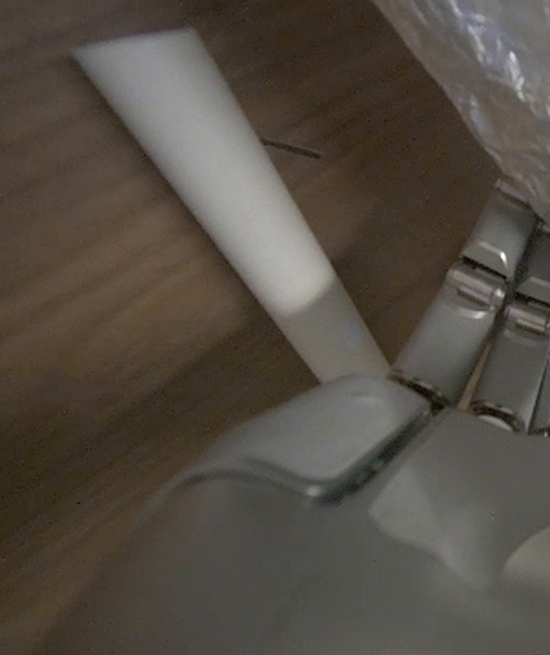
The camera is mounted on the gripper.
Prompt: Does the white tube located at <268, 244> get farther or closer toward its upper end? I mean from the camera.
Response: closer

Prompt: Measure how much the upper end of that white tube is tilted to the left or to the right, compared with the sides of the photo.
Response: 34 degrees left

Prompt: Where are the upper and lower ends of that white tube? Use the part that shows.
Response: <130, 37> and <363, 386>

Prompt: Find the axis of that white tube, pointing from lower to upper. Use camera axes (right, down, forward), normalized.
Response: x=-0.50, y=-0.78, z=-0.38

